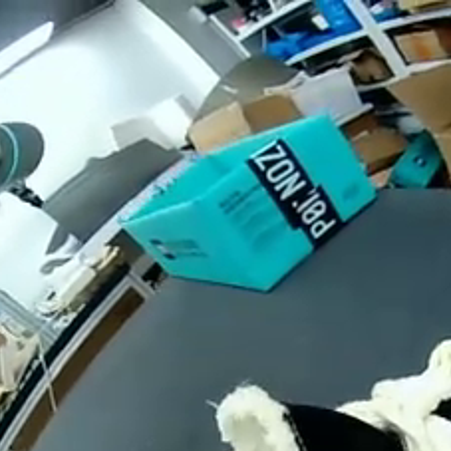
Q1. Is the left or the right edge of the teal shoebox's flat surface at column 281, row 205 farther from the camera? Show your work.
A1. Normal (right, down, forward): x=0.44, y=-0.03, z=-0.90
Result: the right edge

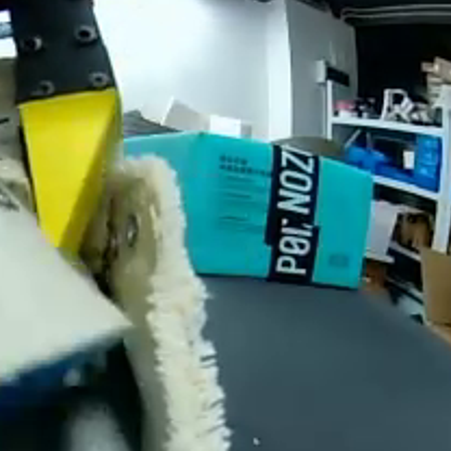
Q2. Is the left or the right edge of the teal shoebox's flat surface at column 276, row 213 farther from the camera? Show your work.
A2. Normal (right, down, forward): x=0.43, y=0.17, z=-0.89
Result: the right edge

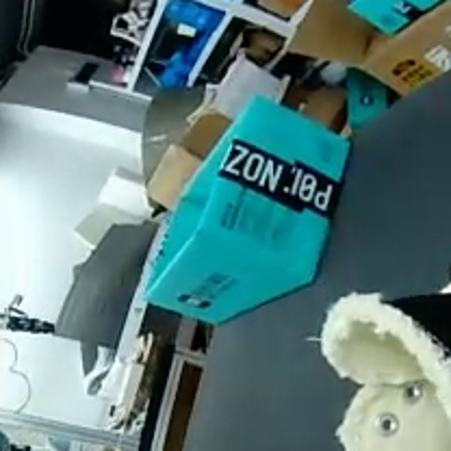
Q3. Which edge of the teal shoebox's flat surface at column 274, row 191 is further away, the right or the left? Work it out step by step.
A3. Normal (right, down, forward): x=0.34, y=-0.34, z=-0.88
Result: the right edge

